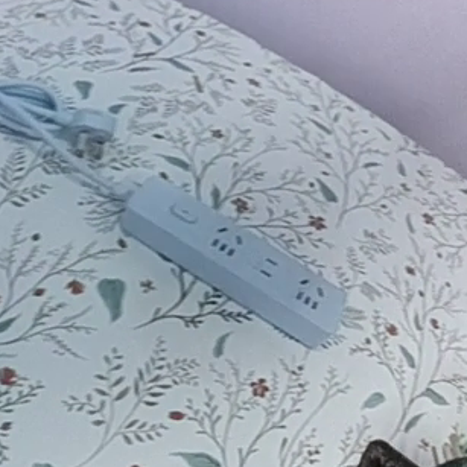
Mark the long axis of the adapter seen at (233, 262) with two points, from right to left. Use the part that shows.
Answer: (335, 330) and (130, 194)
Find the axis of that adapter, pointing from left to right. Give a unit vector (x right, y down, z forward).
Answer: [0.84, 0.55, -0.01]
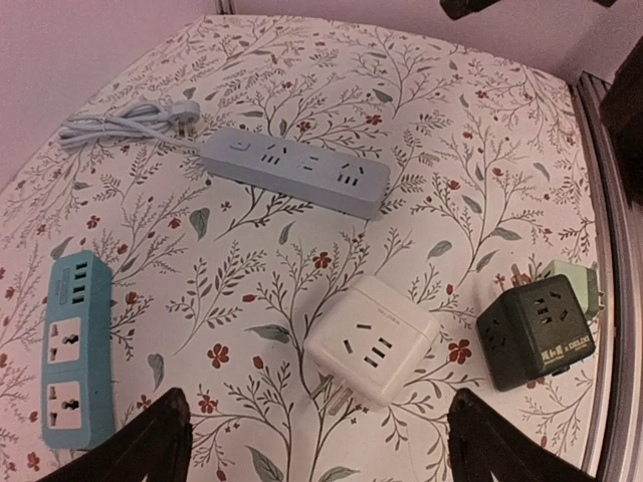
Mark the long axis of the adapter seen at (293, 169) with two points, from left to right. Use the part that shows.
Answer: (201, 145) and (384, 196)
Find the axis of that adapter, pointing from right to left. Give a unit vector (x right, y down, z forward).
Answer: [-0.92, -0.32, 0.24]
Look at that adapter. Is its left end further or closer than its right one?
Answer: further
